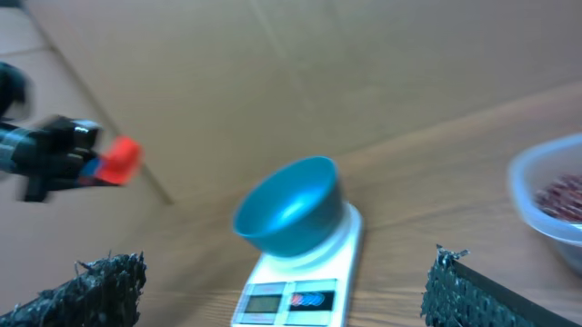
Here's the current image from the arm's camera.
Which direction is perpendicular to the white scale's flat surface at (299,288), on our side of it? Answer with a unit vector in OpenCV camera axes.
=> [-0.52, -0.74, -0.43]
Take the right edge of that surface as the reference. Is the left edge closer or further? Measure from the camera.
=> further
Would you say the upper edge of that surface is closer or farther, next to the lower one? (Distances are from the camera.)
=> farther
